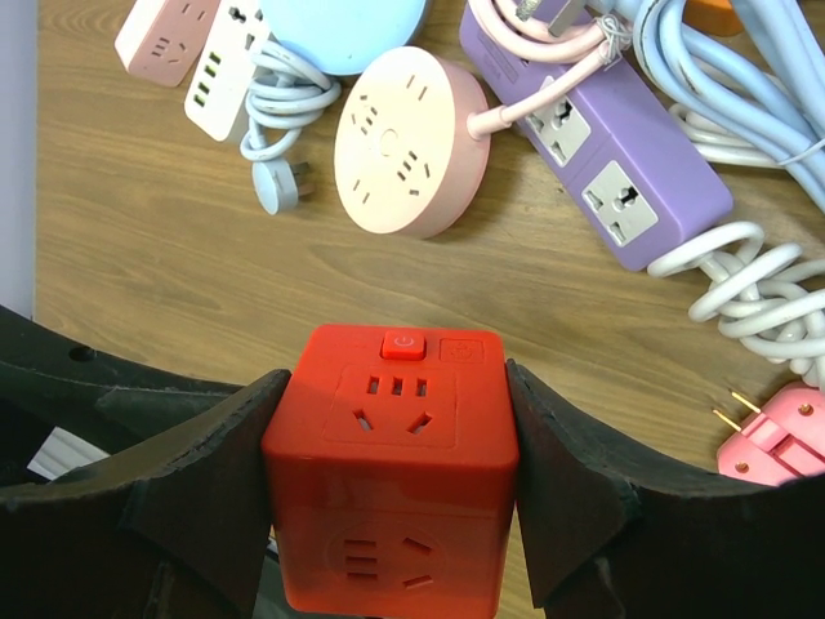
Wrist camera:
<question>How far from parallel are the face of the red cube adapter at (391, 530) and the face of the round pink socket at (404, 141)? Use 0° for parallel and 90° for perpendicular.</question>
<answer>47 degrees</answer>
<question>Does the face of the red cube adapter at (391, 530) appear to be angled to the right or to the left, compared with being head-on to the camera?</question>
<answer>to the left</answer>
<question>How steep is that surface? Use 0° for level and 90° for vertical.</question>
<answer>28 degrees</answer>
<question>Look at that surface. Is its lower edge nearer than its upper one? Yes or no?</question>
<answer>no</answer>
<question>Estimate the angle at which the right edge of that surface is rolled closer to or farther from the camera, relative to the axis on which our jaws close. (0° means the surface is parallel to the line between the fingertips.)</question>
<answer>4 degrees closer to the camera</answer>
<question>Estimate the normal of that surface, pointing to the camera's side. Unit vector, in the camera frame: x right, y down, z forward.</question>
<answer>x=-0.08, y=0.44, z=-0.89</answer>
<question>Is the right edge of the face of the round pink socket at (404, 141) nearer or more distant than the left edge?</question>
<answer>nearer</answer>
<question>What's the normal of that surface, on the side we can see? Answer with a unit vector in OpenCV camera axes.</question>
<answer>x=-0.73, y=0.02, z=-0.69</answer>
